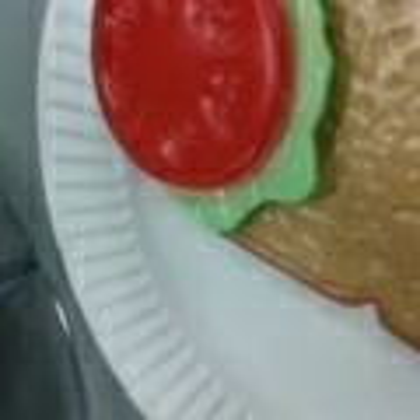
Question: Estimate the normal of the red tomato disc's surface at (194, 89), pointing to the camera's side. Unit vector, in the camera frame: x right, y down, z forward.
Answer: (-0.65, 0.18, -0.74)

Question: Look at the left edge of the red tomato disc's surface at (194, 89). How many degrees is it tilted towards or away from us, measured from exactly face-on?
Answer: 42° away

